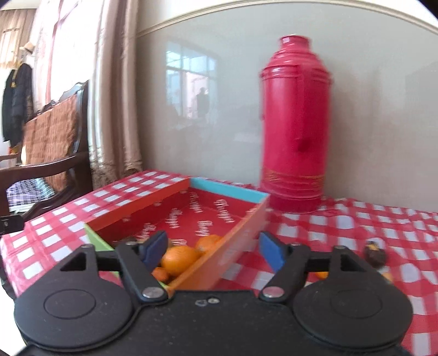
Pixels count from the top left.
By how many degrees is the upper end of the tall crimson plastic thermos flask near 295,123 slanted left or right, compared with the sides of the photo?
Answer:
0°.
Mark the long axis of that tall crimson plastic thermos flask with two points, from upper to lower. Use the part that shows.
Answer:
290,35 and 289,212
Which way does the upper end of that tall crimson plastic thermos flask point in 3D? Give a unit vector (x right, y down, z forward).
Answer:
(-0.04, -0.95, -0.32)
